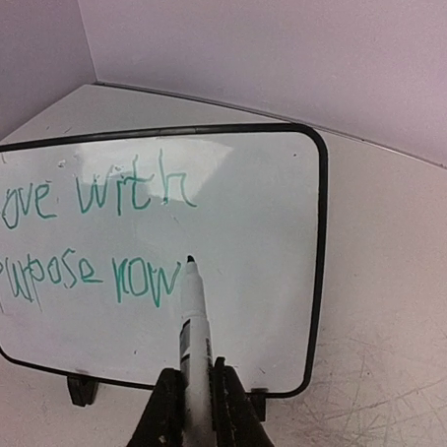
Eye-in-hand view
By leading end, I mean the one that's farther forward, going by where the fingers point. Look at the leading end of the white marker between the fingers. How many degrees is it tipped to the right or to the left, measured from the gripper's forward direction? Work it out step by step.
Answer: Ends: upper 193,256; lower 199,446
Axis, lower to upper (right, down, forward): (-0.10, -0.50, 0.86)
Fingers: (-0.08, -0.48, 0.88)
Result: 1 degree to the left.
